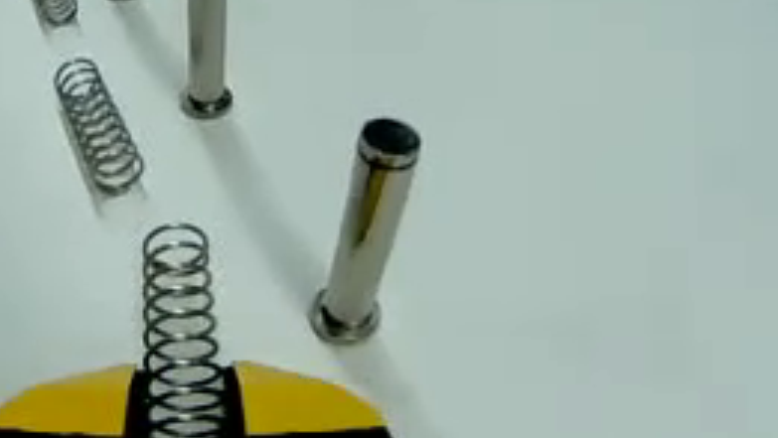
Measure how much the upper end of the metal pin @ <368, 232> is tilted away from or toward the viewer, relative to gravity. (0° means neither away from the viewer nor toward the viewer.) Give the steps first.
Ends: upper <395, 120>; lower <335, 342>
Axis, lower to upper (right, down, forward): (0.19, -0.68, -0.71)
Up: (0.19, -0.66, -0.73)
Result: 1° away from the viewer
